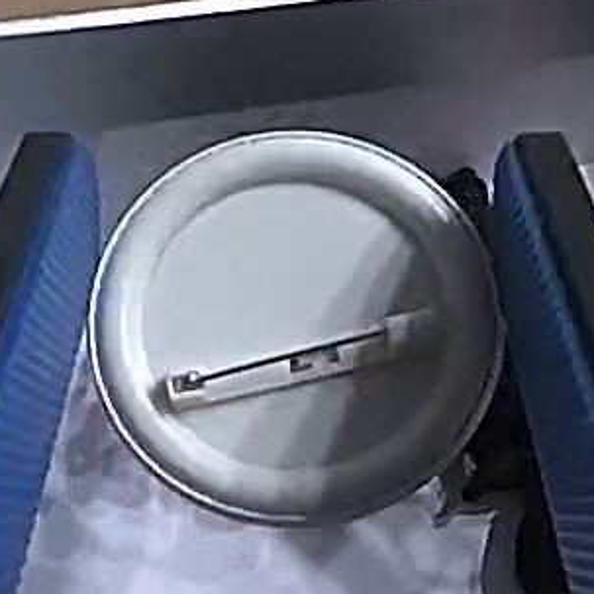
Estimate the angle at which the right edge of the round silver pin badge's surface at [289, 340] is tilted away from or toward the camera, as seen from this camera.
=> 3° toward the camera
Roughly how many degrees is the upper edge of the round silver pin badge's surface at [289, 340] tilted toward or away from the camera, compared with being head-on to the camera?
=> 12° away from the camera
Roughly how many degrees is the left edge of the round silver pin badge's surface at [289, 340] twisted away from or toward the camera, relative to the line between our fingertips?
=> 3° away from the camera
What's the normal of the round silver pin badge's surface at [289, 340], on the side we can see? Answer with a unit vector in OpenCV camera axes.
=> x=-0.04, y=-0.24, z=-0.97
